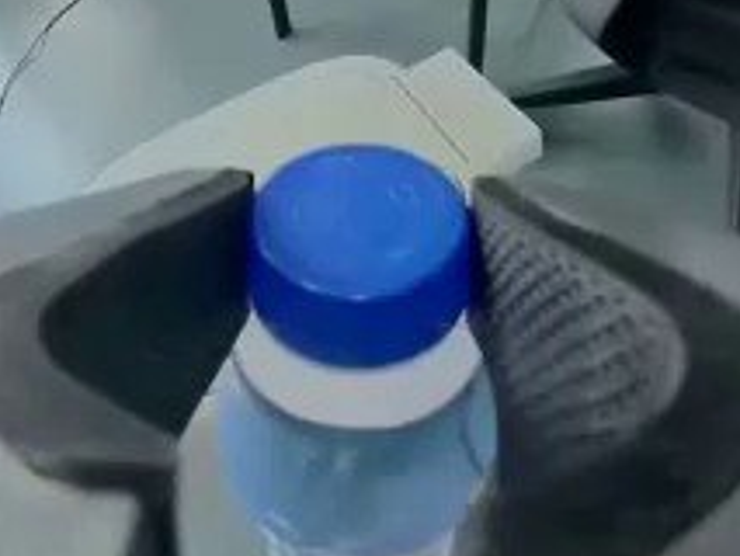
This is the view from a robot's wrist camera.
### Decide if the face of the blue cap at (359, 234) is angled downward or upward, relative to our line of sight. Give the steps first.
Normal (right, down, forward): (0.00, -0.32, -0.95)
Result: Upward

